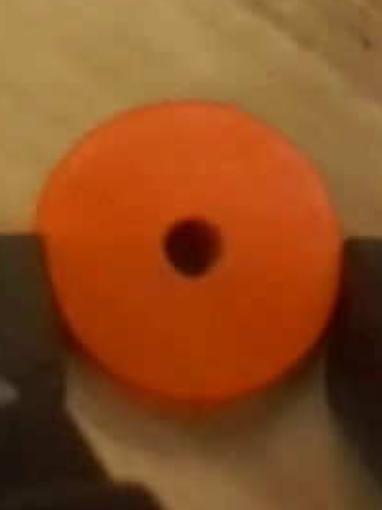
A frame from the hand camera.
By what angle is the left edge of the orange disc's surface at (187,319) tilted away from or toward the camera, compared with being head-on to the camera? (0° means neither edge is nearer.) 8° toward.
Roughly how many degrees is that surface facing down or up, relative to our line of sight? 3° up.
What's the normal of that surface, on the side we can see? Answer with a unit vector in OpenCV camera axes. x=0.13, y=-0.10, z=-0.99
